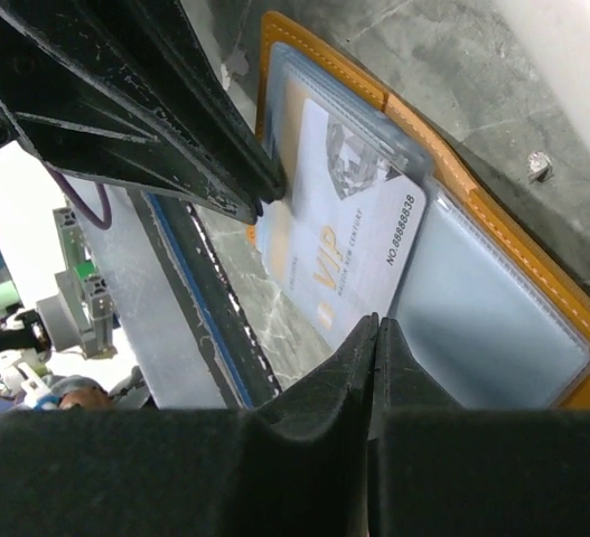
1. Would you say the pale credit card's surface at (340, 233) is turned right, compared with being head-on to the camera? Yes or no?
no
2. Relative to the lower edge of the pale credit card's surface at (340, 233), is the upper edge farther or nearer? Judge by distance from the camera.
nearer
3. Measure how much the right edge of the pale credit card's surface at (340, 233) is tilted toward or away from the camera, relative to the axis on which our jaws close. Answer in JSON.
{"direction": "toward", "degrees": 46}
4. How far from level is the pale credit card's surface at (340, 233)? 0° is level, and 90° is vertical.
2 degrees
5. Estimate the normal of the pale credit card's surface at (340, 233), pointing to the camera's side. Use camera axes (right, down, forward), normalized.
x=-0.83, y=0.32, z=-0.45
